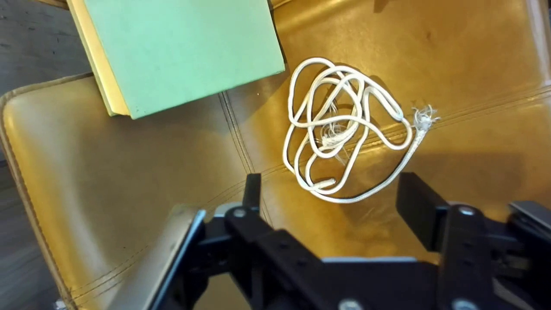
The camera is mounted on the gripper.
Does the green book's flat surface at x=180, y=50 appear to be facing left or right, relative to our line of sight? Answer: Right
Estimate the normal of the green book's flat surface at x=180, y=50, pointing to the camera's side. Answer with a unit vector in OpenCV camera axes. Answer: [0.71, -0.03, -0.71]
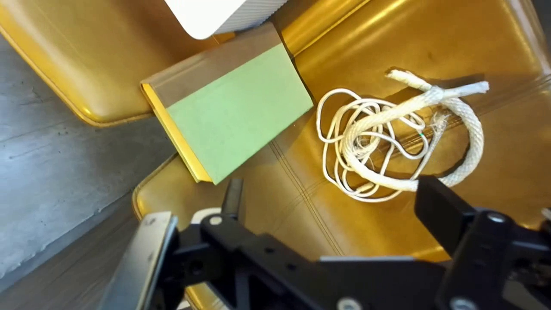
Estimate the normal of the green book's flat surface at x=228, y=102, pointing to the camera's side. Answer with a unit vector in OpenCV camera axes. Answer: [0.60, -0.12, -0.79]
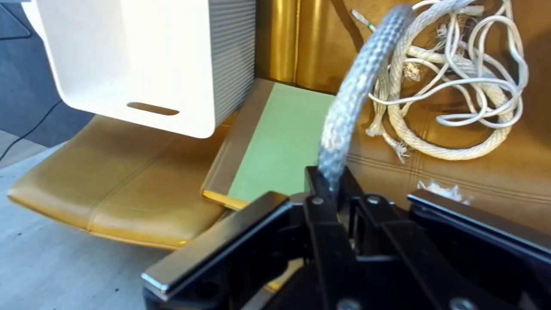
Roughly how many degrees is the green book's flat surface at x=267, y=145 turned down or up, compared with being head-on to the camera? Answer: Up by 37 degrees
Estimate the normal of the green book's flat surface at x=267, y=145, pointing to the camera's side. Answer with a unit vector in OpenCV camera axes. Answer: [0.02, -0.57, -0.82]
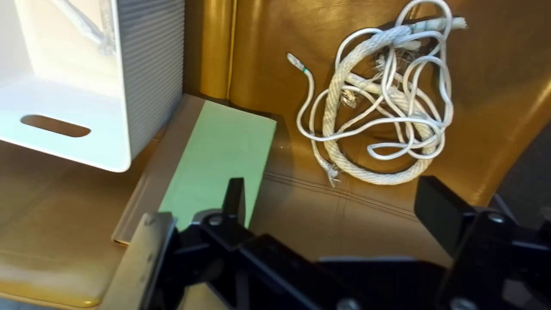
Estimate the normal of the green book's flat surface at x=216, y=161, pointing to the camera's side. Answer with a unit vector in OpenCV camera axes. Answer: [0.21, -0.48, -0.85]
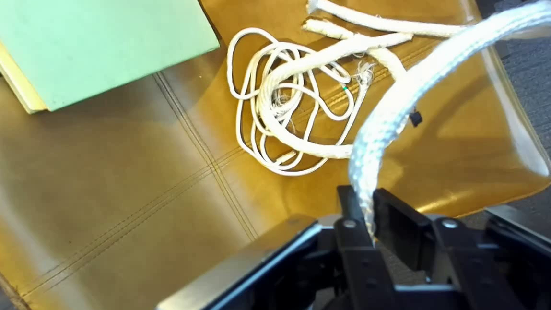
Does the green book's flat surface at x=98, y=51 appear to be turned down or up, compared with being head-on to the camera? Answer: Up
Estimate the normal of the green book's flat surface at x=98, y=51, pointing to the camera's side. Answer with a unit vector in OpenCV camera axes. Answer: [0.69, -0.16, -0.71]
